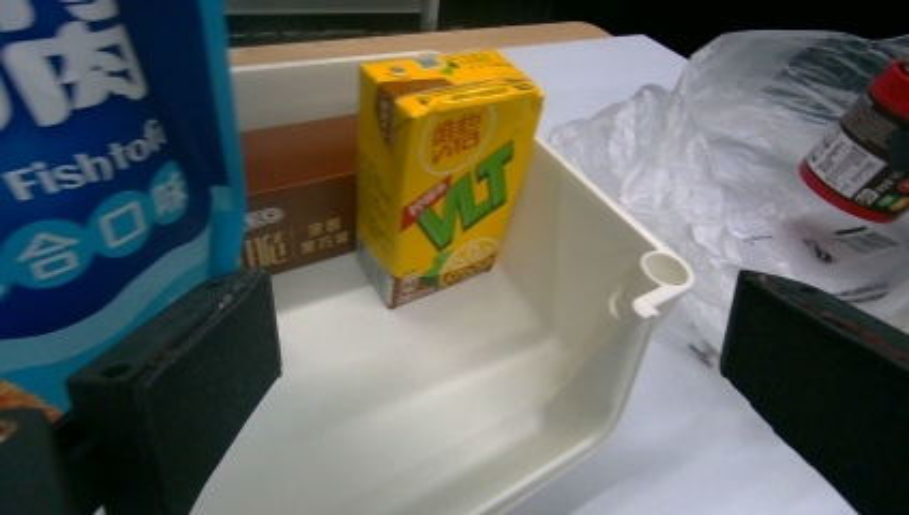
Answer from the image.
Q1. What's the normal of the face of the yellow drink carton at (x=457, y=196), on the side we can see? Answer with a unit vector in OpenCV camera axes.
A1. (0.53, 0.64, -0.55)

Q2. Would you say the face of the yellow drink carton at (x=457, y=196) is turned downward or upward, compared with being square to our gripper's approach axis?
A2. downward

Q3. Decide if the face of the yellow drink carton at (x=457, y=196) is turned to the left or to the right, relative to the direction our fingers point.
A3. to the right

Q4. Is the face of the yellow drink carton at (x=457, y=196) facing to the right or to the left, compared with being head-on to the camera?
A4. to the right

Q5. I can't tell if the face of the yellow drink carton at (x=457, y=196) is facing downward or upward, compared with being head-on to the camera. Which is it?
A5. downward

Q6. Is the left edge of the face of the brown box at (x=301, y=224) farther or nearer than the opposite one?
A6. nearer

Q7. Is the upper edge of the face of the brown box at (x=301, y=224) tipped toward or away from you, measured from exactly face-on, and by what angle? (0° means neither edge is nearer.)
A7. 41° toward me

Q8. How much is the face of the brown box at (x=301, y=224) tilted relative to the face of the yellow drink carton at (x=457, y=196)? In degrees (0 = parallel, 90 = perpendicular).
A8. 1°

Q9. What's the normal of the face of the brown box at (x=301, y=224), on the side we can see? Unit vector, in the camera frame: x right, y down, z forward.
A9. (0.53, 0.66, -0.53)

